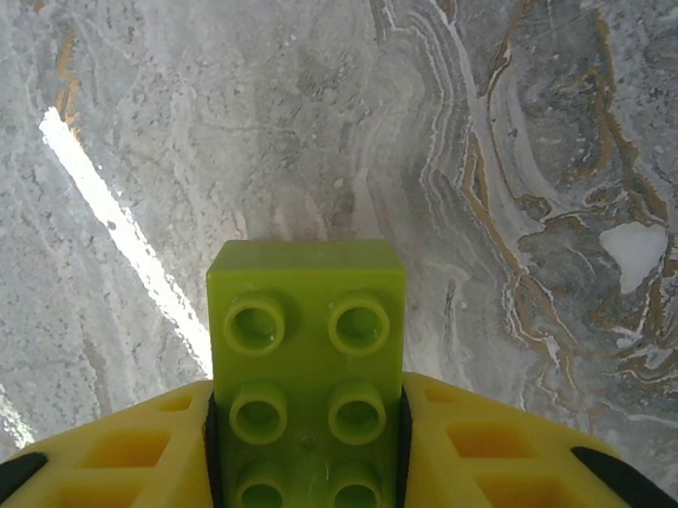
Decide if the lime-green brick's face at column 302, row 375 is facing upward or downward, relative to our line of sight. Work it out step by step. Normal (right, down, forward): [0.07, 0.23, -0.97]
Result: downward
